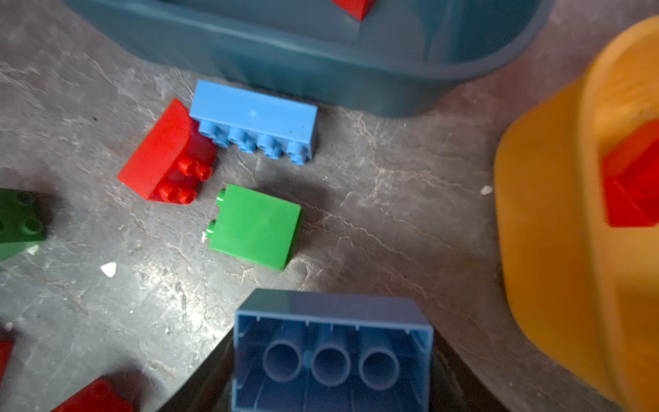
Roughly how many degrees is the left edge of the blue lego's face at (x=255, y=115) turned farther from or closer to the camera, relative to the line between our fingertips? 0 deg
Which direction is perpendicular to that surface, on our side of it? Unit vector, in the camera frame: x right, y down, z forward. x=0.03, y=-0.05, z=-1.00
